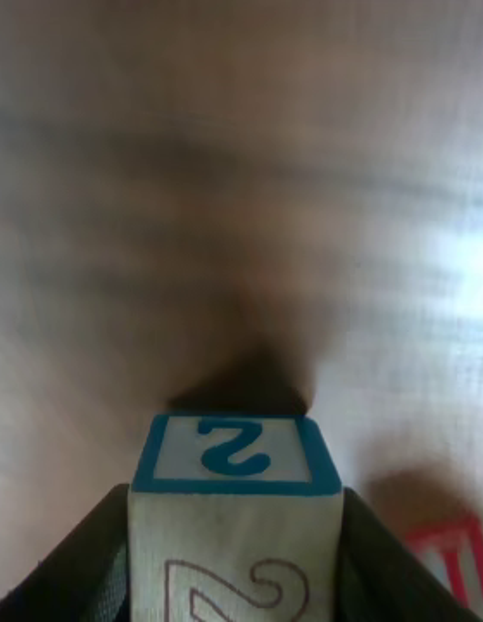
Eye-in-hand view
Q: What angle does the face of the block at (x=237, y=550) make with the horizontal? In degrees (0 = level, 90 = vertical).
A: 31°.
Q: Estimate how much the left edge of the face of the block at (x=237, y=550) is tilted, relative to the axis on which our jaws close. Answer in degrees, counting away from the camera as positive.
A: -2
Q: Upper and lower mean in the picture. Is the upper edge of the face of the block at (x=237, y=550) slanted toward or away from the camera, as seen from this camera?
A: Toward.
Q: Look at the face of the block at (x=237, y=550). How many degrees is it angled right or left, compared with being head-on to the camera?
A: 3° right.
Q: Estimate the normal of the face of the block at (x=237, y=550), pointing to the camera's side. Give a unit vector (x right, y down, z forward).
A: [0.05, 0.19, -0.98]
